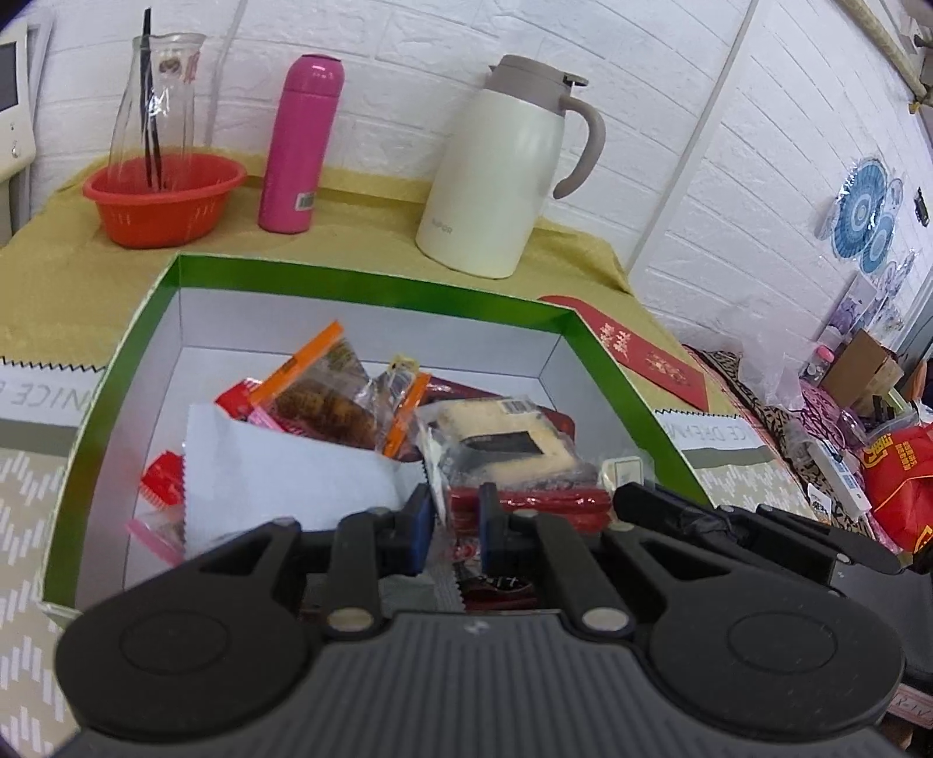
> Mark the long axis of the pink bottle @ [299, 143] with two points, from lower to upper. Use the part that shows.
[281, 233] and [324, 55]
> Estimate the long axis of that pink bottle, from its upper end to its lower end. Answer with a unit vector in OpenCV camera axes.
(-0.31, 0.79, 0.53)
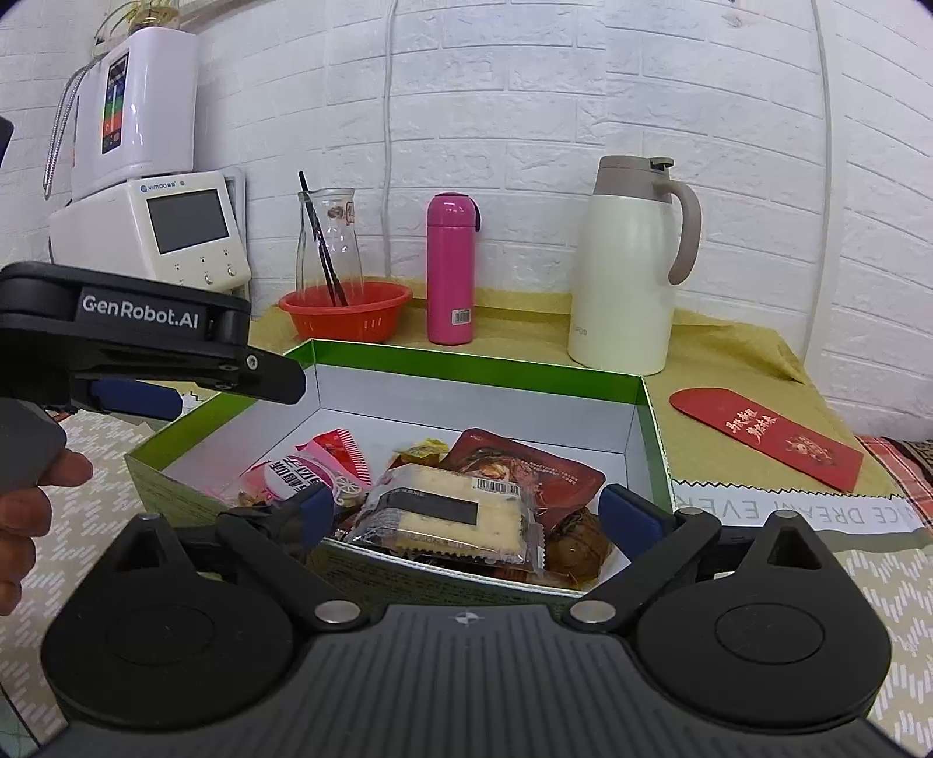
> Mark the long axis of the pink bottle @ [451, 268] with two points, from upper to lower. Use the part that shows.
[453, 192] and [449, 344]
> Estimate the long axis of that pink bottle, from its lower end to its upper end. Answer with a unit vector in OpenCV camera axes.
(0.03, -0.94, -0.34)
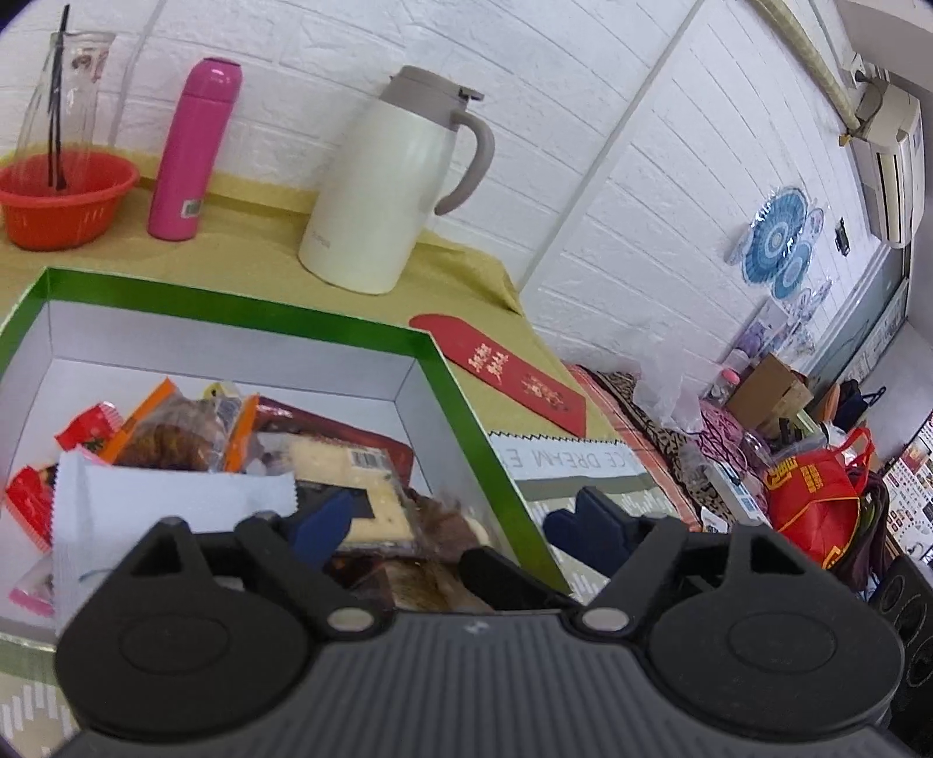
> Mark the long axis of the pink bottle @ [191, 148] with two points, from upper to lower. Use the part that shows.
[224, 59] and [168, 241]
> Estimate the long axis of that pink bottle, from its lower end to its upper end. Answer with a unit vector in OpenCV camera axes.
(0.43, -0.78, -0.44)
